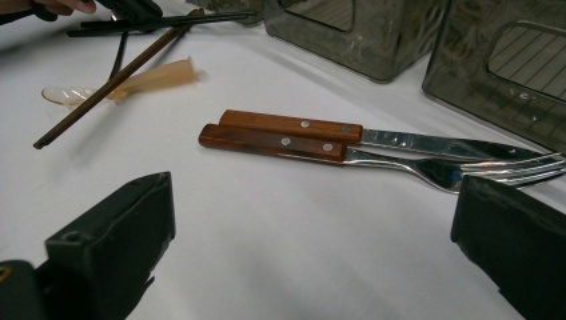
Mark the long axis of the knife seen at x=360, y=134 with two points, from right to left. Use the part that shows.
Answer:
x=539, y=160 and x=220, y=115
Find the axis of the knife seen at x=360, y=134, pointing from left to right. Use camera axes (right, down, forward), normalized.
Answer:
(0.96, 0.16, -0.23)
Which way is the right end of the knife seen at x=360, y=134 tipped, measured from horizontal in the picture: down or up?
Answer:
Down.
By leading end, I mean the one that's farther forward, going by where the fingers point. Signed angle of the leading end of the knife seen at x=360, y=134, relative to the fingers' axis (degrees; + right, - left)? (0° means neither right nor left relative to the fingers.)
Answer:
-74
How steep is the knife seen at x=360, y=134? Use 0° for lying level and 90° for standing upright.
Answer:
3°.
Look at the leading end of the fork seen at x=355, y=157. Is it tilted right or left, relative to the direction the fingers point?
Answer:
Left.
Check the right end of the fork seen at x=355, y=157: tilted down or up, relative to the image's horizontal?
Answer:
Down.
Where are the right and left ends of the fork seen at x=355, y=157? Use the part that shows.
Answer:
x=562, y=188 and x=199, y=134
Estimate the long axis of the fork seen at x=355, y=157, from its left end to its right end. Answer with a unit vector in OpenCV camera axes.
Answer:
(0.96, 0.16, -0.23)
